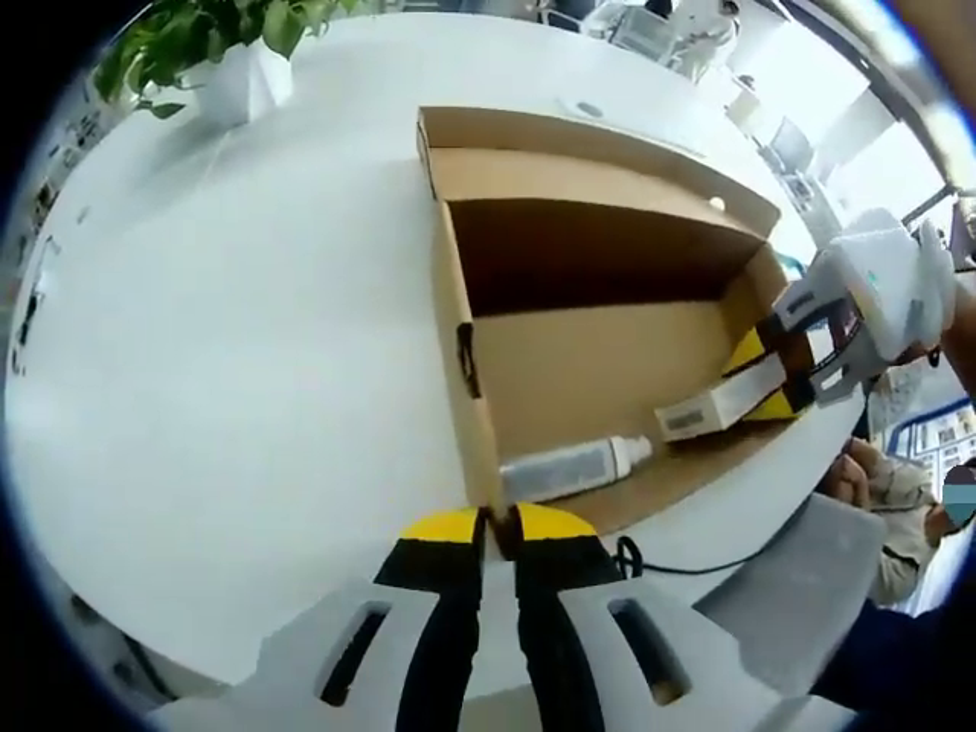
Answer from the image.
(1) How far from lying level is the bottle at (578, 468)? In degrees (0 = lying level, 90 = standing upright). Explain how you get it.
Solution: Ends: left (503, 485); right (651, 447)
Axis, right to left (right, down, forward): x=-0.97, y=0.09, z=-0.24
Up: x=0.18, y=-0.26, z=-0.95
Result: 2 degrees
